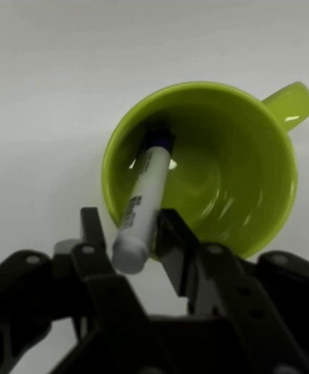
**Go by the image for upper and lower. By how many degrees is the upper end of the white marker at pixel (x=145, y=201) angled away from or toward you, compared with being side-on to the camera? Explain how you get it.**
Ends: upper (x=164, y=129); lower (x=127, y=273)
Axis, lower to upper (right, down, forward): x=0.12, y=-0.52, z=0.84
Result: away from me by 58 degrees

